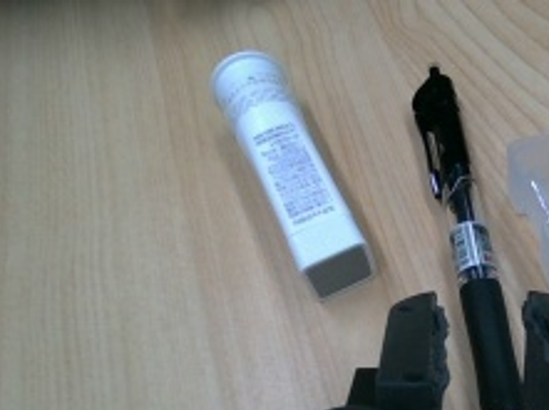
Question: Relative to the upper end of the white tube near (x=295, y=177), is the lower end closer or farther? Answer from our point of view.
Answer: Closer.

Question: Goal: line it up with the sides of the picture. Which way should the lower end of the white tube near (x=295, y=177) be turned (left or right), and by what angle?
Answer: Turn it left by 26°.

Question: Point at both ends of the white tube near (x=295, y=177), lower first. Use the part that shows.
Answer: (x=350, y=287) and (x=234, y=53)

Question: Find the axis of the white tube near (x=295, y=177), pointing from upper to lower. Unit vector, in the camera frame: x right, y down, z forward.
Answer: x=0.30, y=0.70, z=-0.65

